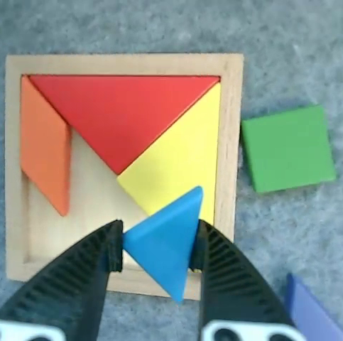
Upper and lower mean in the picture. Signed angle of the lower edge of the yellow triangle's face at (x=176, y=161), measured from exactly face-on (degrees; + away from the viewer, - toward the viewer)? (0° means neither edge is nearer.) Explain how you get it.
Normal (right, down, forward): (-0.07, 0.08, -0.99)
Result: 3
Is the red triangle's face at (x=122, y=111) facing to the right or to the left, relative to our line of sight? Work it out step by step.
Normal (right, down, forward): (-0.08, 0.06, -1.00)
Result: to the left
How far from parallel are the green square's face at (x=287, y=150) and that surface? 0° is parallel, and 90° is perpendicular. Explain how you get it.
Normal (right, down, forward): (-0.11, 0.06, -0.99)
Other normal: (-0.08, 0.06, -1.00)
Result: 2°
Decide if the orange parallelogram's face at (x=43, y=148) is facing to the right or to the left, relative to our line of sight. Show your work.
Normal (right, down, forward): (-0.10, 0.08, -0.99)
Result: to the left
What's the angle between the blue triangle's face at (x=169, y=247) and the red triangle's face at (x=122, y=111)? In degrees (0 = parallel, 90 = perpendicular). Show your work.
Normal (right, down, forward): (0.19, 0.32, -0.93)
Other normal: (-0.08, 0.06, -1.00)
Result: 22°
